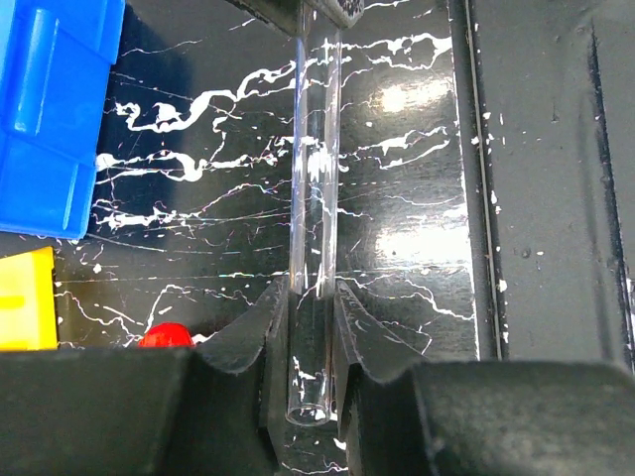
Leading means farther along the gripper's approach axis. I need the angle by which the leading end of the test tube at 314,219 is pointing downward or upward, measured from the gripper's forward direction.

37° up

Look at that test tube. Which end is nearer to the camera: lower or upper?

Lower

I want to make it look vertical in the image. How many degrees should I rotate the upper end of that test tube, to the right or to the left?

Turn it 2° left

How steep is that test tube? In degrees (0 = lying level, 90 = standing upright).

2°

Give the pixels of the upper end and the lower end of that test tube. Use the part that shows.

321,2 and 308,425

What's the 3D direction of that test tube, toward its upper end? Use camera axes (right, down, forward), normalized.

(0.03, -1.00, 0.07)

